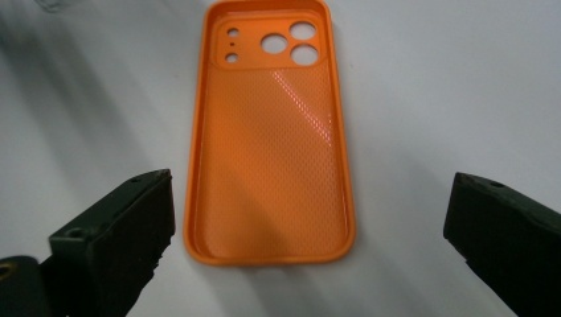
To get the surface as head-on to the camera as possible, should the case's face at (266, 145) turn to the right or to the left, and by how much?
turn it 6 degrees right
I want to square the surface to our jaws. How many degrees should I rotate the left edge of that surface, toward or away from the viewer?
turn it 3 degrees toward the viewer
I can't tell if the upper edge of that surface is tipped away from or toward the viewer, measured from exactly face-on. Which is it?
away
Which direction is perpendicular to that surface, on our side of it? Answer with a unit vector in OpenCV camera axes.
(-0.04, -0.39, -0.92)
